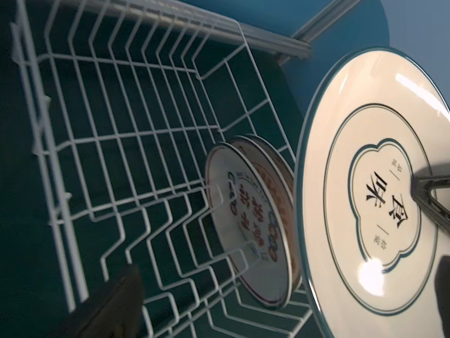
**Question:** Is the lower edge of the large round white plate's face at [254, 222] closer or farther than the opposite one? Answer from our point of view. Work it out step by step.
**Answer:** Normal (right, down, forward): x=-0.88, y=0.30, z=-0.38
Result: farther

